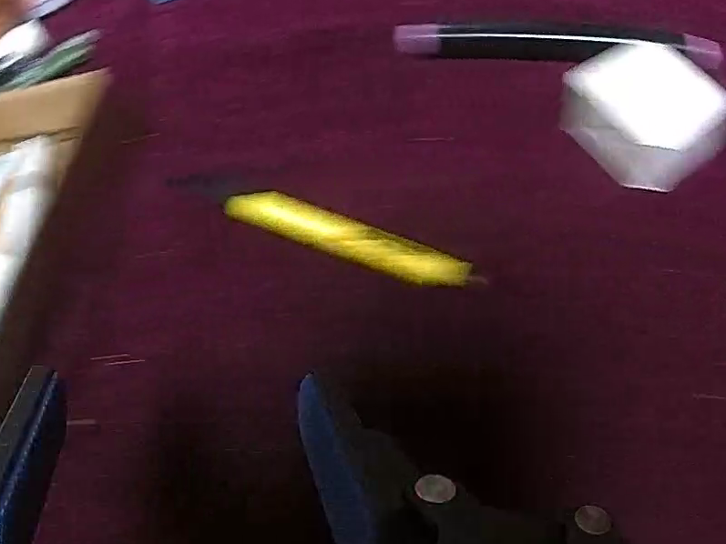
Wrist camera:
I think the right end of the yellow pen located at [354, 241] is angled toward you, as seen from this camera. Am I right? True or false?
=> true
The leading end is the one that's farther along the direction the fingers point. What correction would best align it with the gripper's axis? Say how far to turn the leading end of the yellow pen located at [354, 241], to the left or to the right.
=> turn it 46 degrees right
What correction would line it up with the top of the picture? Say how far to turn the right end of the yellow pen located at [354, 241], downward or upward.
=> turn it 20 degrees up
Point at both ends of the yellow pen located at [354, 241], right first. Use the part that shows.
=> [480, 288] and [226, 197]
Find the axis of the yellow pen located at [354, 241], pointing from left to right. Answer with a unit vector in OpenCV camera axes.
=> [0.87, 0.34, -0.35]
